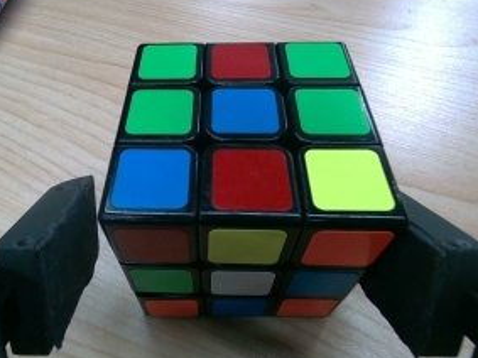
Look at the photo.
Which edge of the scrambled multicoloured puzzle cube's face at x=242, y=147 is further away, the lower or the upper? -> Upper.
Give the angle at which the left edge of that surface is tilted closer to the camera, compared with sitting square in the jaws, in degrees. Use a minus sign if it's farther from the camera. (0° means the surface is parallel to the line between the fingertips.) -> -1
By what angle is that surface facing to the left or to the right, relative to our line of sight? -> Right by 7 degrees.
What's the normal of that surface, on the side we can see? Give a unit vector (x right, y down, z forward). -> [0.10, -0.57, -0.82]
